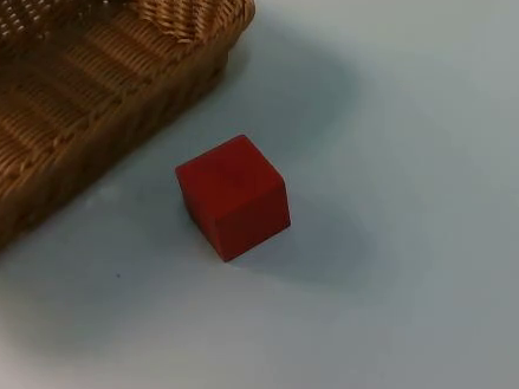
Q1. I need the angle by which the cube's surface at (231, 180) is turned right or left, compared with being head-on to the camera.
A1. left by 10°

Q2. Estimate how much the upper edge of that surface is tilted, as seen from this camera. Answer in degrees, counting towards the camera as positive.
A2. -39

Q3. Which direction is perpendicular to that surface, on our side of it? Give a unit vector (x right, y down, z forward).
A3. (-0.10, -0.61, -0.79)

